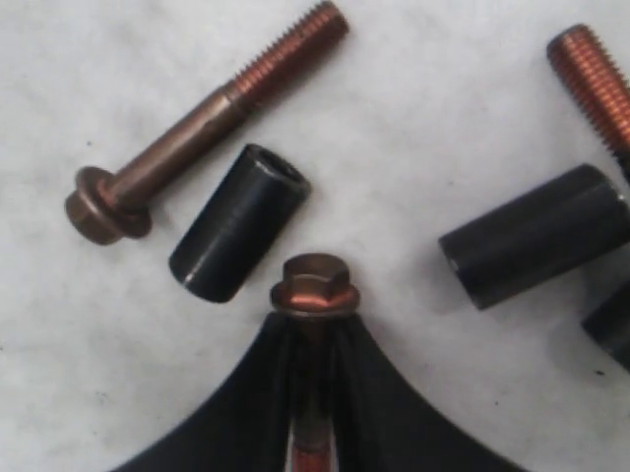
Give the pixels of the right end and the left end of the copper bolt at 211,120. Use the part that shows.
339,12 and 79,231
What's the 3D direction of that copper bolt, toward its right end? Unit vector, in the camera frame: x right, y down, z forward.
[0.78, -0.59, -0.19]
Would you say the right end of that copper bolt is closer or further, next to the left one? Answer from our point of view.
closer
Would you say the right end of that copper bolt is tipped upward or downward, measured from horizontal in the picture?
upward
